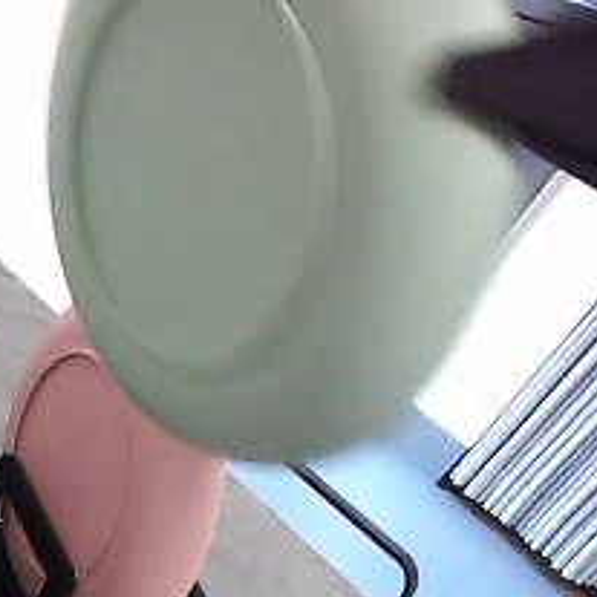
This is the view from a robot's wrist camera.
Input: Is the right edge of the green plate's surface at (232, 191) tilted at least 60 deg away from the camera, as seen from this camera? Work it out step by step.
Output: Normal (right, down, forward): [-0.68, 0.19, -0.71]
Result: no
